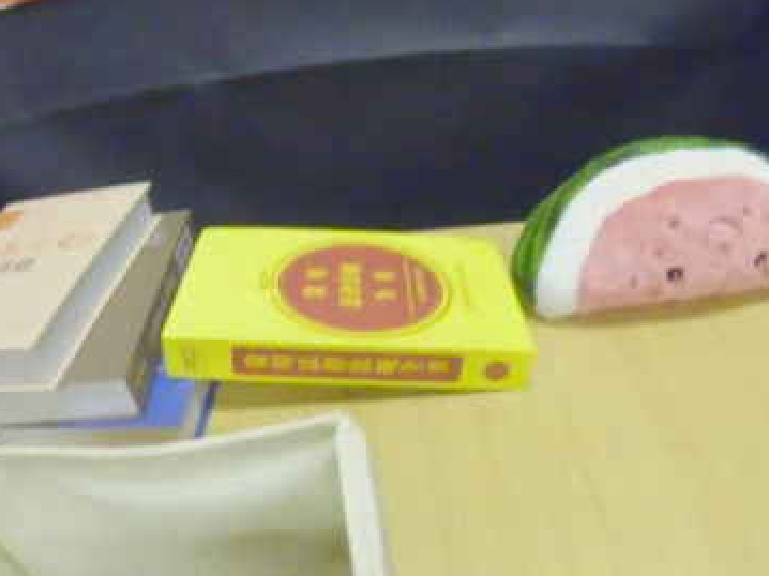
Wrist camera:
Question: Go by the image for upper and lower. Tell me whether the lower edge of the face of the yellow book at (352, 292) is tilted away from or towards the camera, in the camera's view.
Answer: Towards

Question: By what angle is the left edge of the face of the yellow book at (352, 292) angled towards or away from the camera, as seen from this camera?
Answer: 7 degrees towards

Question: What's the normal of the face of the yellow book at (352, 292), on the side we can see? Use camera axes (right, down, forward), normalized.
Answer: x=0.10, y=-0.82, z=-0.57

